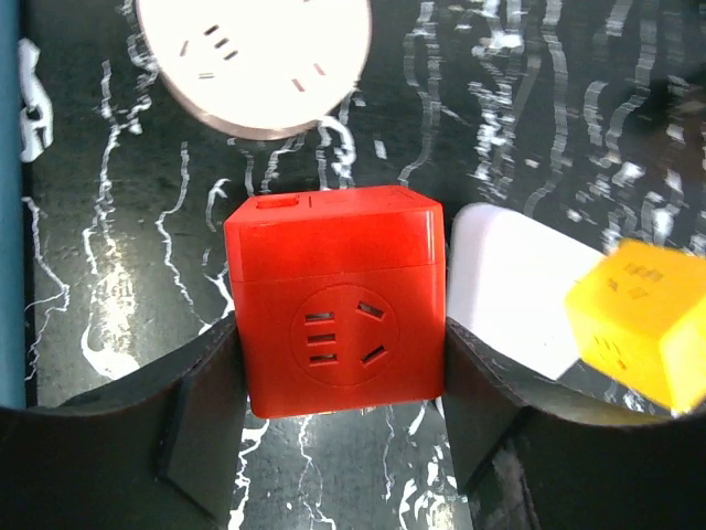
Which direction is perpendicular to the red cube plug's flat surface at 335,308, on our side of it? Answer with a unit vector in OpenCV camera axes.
[0.10, 0.26, -0.96]
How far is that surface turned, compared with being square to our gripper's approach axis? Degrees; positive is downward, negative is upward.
-34
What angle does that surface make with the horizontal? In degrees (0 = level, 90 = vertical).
14 degrees
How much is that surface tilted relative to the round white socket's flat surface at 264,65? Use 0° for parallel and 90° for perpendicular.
14 degrees
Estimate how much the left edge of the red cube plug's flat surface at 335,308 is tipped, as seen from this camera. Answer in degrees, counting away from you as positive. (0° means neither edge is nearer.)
-4
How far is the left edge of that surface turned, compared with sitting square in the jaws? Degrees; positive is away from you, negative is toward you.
-6
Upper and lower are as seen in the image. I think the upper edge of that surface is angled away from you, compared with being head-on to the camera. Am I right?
No
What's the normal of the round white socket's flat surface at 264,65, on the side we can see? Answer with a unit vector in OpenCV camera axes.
[0.28, 0.11, -0.95]
